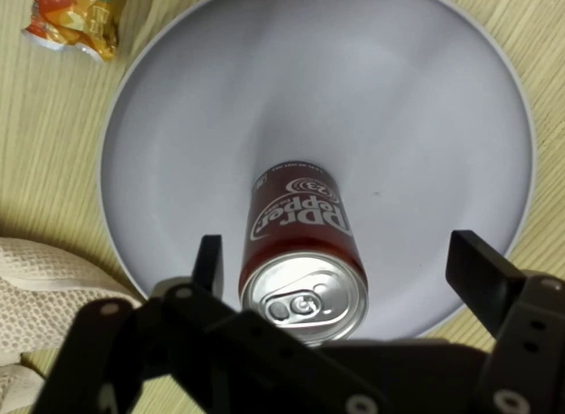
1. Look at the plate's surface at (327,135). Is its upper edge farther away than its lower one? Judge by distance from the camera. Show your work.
Normal (right, down, forward): [0.01, 0.45, -0.90]
Result: No.
